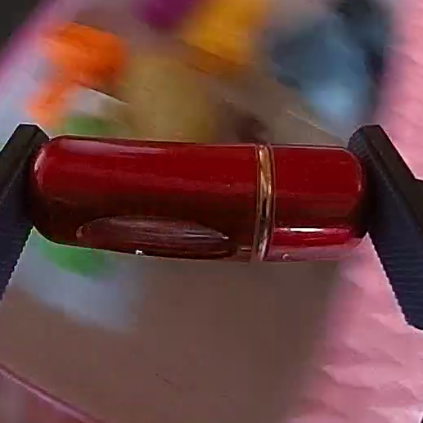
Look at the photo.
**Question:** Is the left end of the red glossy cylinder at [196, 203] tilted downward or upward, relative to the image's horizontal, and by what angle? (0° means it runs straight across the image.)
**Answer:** 1° up.

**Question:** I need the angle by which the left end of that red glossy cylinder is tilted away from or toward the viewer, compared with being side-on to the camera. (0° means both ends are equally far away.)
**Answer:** 3° away.

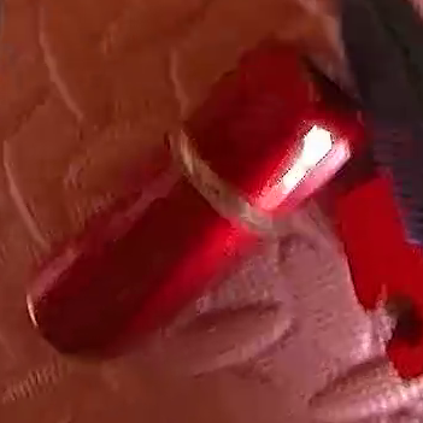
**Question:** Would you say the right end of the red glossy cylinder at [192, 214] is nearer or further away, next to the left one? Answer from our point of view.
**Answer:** Nearer.

